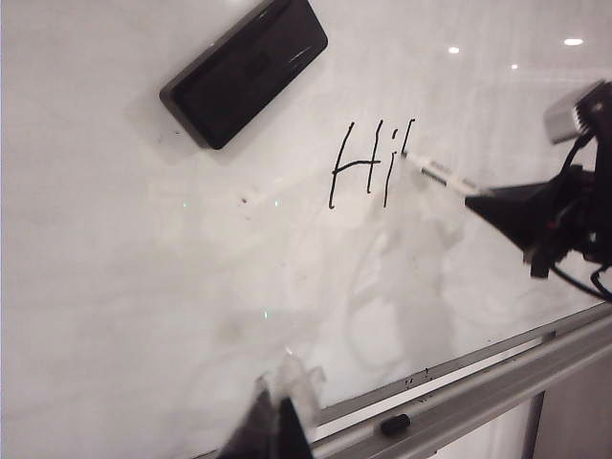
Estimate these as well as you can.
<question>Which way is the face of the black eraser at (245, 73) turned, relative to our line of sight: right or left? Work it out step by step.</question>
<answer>Normal (right, down, forward): x=0.54, y=0.22, z=-0.81
Result: Right.</answer>
